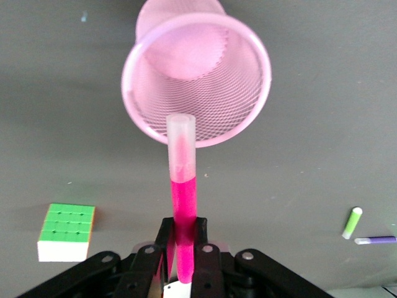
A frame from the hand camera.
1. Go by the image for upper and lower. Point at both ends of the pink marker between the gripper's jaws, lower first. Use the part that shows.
<186, 283> and <180, 113>
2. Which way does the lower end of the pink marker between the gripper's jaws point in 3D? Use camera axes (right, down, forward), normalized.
x=0.00, y=0.88, z=0.47
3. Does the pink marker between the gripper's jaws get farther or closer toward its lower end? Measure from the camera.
farther
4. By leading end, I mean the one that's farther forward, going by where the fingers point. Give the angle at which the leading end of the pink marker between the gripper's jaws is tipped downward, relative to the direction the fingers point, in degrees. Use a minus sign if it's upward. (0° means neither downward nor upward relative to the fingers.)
66
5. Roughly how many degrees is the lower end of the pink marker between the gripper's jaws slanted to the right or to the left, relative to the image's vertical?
to the right by 2°
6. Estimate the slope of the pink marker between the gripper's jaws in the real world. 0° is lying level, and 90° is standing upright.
15°
